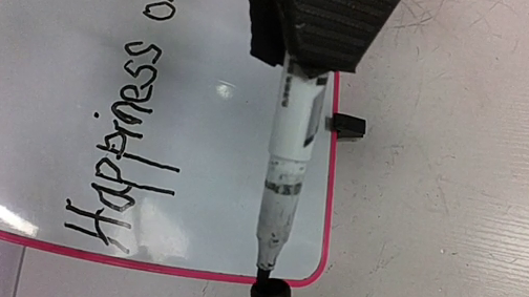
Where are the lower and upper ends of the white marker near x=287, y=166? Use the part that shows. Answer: x=265, y=273 and x=309, y=59
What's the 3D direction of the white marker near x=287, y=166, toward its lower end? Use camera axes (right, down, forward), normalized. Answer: x=-0.17, y=0.94, z=0.29
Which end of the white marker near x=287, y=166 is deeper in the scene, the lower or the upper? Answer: The lower end.
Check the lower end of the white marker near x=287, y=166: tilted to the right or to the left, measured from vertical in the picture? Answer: To the left.
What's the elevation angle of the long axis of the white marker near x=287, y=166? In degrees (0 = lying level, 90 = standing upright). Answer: 28 degrees.
